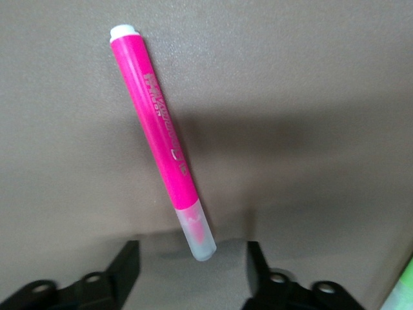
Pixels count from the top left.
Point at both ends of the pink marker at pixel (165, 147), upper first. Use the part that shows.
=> (119, 25) and (208, 258)
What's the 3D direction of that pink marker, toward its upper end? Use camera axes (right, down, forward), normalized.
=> [-0.30, -0.91, -0.28]
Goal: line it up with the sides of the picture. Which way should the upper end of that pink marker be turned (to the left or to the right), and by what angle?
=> turn it right by 21 deg
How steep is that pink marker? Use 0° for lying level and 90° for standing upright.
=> 0 deg
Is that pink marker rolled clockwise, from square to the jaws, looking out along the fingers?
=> no
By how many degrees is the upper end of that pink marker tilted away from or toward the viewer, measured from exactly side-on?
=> toward by 15 deg
